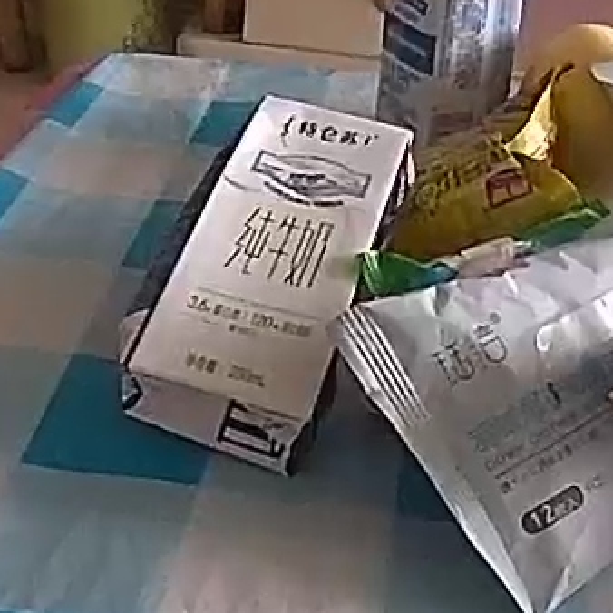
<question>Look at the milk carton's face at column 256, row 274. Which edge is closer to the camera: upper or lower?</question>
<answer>The lower edge.</answer>
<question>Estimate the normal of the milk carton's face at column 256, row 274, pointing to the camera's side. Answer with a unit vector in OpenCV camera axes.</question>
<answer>[0.09, -0.65, -0.76]</answer>
